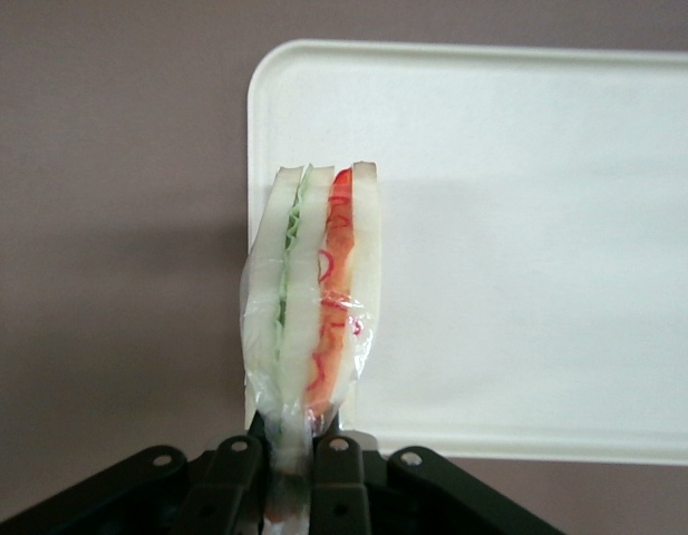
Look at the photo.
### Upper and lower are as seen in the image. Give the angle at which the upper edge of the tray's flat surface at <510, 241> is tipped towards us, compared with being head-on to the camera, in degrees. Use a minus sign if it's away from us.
9

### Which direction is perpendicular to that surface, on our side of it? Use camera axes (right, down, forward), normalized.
(0.02, 0.20, -0.98)

